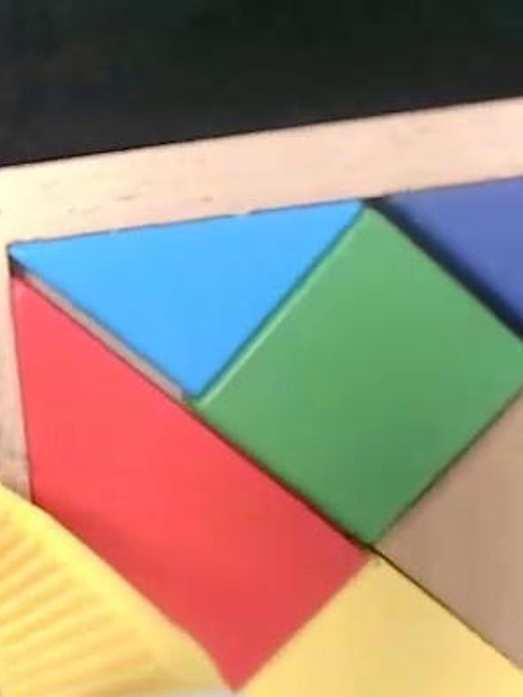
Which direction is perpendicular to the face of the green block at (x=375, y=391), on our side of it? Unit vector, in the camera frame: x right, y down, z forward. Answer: [0.33, 0.09, -0.94]
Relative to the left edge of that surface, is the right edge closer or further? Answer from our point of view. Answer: further
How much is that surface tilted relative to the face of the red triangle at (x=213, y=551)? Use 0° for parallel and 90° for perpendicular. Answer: 7°
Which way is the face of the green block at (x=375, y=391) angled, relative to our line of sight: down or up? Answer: down
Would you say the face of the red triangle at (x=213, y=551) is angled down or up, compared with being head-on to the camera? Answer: down
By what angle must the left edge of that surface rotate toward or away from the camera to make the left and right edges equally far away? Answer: turn it away from the camera by 18°
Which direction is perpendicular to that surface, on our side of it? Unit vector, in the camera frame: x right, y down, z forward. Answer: [0.34, 0.20, -0.92]
